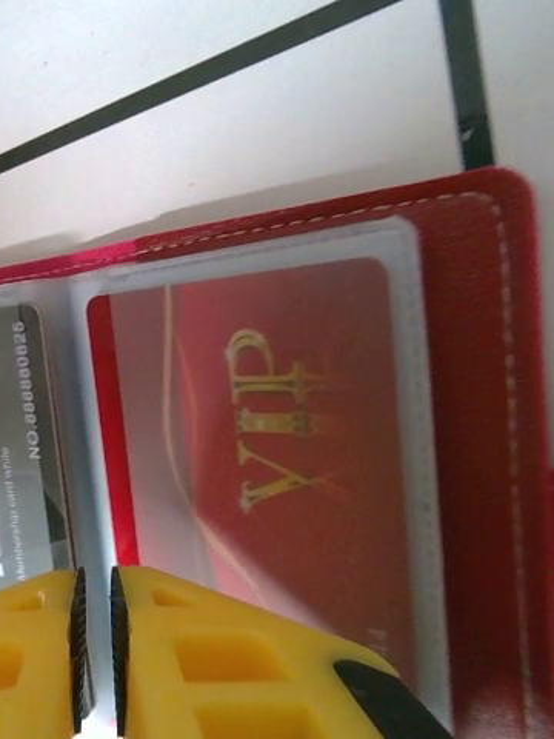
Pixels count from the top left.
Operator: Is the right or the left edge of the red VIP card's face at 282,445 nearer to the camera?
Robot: the right edge
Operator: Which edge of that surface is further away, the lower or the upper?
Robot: the lower edge
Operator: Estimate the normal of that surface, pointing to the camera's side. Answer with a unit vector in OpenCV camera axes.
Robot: [-0.32, 0.14, -0.94]
